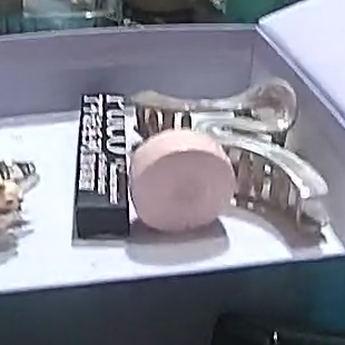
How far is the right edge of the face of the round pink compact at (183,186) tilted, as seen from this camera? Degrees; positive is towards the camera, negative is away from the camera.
-16
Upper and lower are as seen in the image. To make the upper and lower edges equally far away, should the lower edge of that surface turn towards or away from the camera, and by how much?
turn it 31 deg towards the camera
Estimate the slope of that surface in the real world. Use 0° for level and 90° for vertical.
86 deg
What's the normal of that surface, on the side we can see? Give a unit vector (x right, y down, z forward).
(0.23, 0.48, -0.85)
